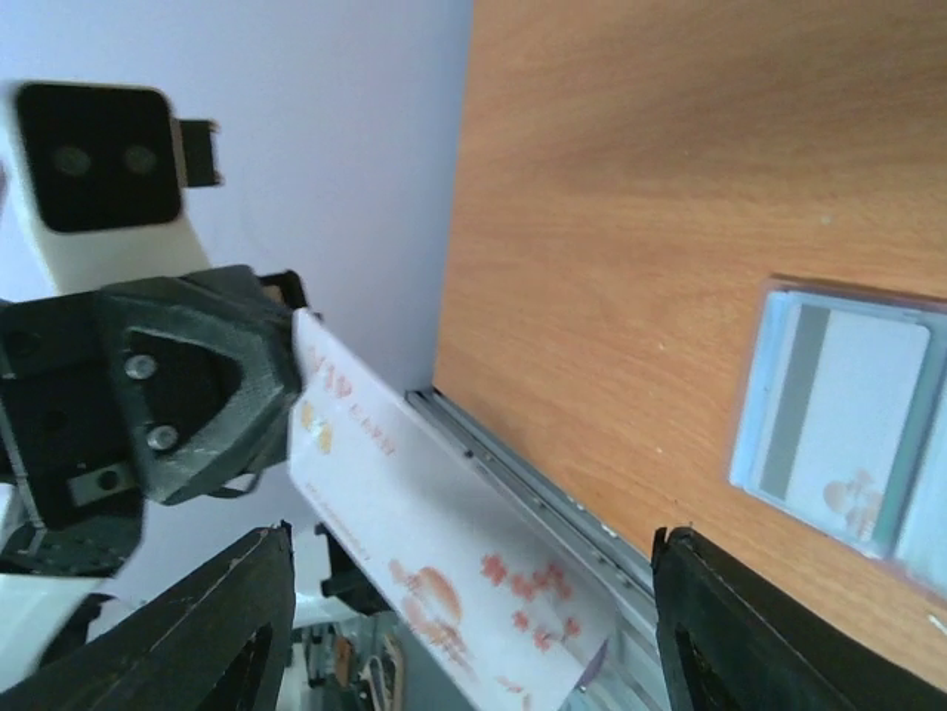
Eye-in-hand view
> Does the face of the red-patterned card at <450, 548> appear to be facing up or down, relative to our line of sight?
Down
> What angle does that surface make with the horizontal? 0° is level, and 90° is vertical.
26°
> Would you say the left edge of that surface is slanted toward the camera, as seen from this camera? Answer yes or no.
No
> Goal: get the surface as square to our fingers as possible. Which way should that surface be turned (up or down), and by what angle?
Turn it down by 9°
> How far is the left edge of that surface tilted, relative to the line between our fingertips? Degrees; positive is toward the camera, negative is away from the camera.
-42
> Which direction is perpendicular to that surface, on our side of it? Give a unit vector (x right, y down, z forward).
(-0.68, 0.22, -0.70)
